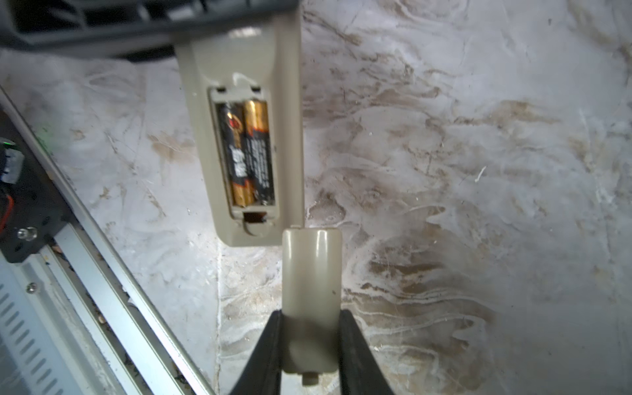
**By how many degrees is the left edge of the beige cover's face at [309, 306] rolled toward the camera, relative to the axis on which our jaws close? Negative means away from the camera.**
-1

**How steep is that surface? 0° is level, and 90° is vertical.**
15°

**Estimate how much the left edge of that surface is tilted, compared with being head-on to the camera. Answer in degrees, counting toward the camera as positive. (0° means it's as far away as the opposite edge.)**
0

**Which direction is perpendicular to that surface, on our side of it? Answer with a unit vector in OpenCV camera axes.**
(0.02, 0.07, -1.00)

